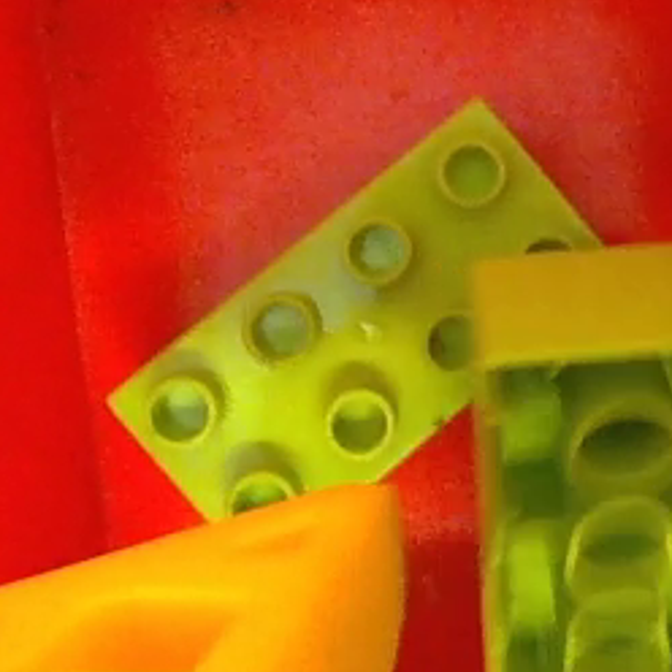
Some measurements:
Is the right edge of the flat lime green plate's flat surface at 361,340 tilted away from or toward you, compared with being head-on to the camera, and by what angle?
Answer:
Toward by 5 degrees.
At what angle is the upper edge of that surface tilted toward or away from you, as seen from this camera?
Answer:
Toward by 5 degrees.
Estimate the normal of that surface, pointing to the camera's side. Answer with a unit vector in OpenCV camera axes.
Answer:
(-0.12, 0.09, -0.99)
